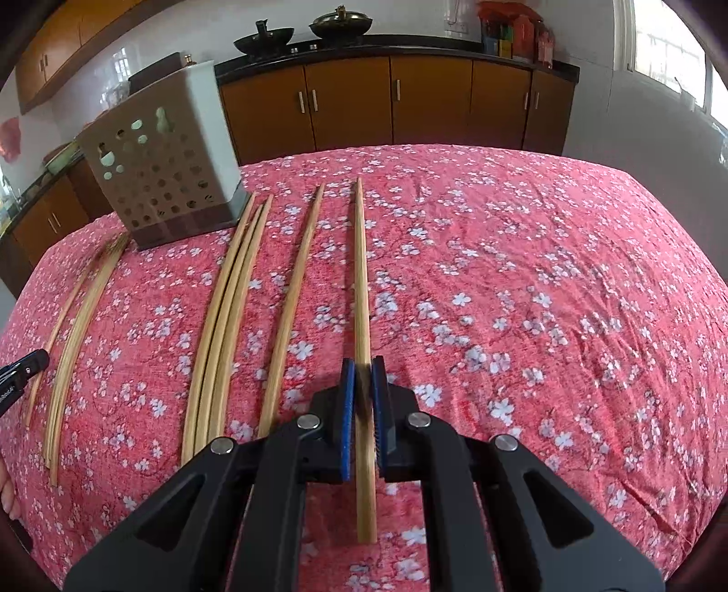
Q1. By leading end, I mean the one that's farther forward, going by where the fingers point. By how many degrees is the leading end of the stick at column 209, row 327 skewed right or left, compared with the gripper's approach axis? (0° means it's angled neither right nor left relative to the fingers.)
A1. 6° left.

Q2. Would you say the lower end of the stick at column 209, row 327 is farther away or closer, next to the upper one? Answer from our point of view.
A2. Closer.

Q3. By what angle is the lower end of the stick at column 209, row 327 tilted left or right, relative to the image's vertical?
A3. 14° left.

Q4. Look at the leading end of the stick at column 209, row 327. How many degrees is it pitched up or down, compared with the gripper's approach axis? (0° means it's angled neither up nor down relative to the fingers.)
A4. 35° up.

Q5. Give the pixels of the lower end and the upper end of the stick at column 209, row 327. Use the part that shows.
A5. column 186, row 465 and column 255, row 193

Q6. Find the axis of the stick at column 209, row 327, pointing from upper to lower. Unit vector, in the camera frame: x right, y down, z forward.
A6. (0.09, 0.76, -0.64)

